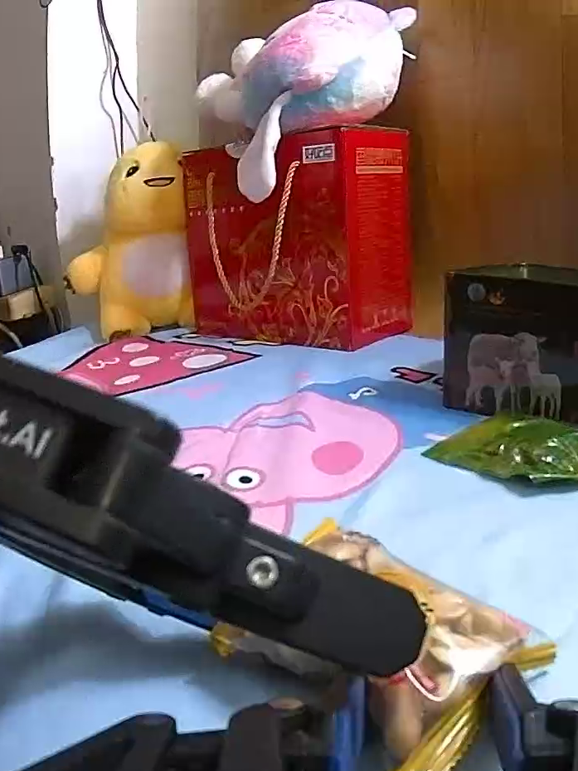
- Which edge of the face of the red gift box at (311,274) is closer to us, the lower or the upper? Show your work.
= Normal (right, down, forward): [-0.65, 0.29, -0.70]
Result: The upper edge
